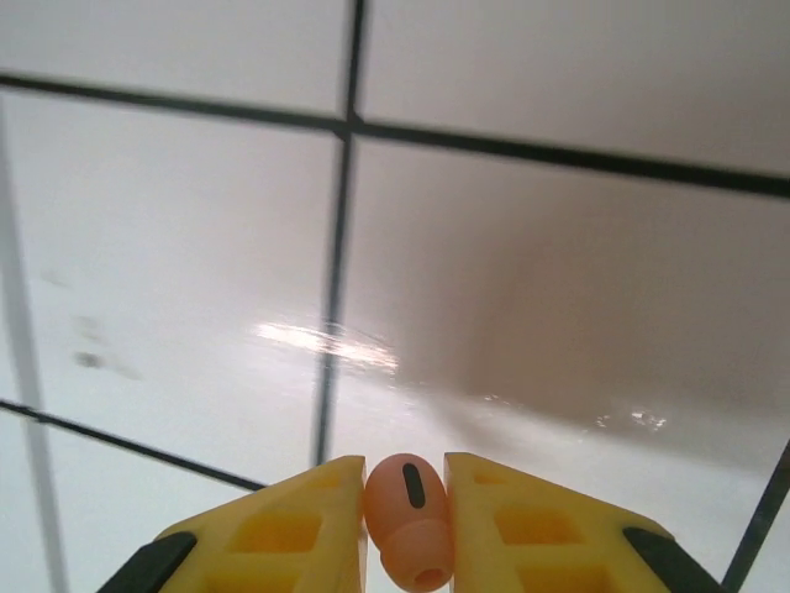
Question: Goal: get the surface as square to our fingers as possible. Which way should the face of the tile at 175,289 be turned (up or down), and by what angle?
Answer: turn it down by 9 degrees

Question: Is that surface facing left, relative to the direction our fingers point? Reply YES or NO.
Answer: YES

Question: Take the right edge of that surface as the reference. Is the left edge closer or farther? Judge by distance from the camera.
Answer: farther

